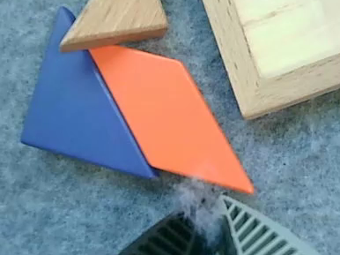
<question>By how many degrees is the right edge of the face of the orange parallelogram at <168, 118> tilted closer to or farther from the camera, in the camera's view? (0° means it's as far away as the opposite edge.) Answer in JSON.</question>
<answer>{"direction": "closer", "degrees": 15}</answer>
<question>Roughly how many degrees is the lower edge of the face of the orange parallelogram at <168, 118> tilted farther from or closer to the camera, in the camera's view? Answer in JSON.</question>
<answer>{"direction": "closer", "degrees": 7}</answer>
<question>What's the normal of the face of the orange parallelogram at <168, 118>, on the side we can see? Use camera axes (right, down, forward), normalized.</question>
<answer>(-0.25, -0.10, -0.96)</answer>
